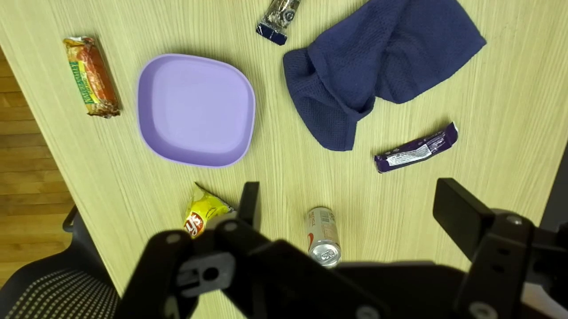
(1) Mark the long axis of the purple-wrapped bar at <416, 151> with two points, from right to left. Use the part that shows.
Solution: <459, 133> and <376, 167>
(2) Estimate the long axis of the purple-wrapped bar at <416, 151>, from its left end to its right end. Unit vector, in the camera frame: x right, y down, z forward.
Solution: x=0.88, y=-0.39, z=-0.25
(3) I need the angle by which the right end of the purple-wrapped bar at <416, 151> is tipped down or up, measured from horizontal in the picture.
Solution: 22 degrees up
